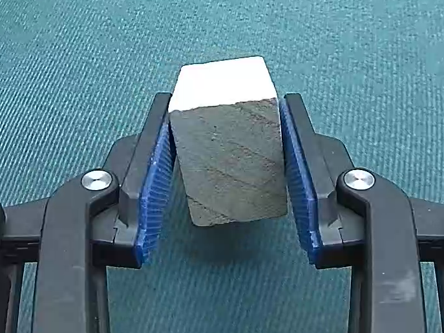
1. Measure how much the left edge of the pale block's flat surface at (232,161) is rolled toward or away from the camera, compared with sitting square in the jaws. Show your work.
Normal (right, down, forward): [0.00, 0.46, -0.89]
Line between the fingertips: [1.00, 0.01, -0.02]
Result: toward by 2 degrees
